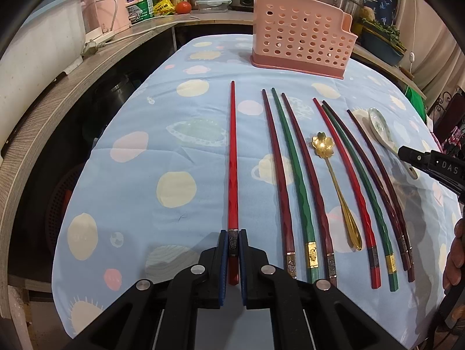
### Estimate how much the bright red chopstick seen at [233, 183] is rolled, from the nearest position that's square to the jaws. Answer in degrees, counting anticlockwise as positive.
0

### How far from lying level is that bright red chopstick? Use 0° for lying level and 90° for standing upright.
1 degree

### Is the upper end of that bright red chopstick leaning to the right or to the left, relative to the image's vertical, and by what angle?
0 degrees

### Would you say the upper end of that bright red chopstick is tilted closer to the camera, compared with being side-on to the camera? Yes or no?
no

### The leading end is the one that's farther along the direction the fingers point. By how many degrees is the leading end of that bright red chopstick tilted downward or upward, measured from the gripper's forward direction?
up by 47 degrees

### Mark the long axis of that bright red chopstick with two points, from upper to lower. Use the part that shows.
[233, 81] and [233, 285]

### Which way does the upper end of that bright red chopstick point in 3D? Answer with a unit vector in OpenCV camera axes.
(0.00, -0.85, 0.53)

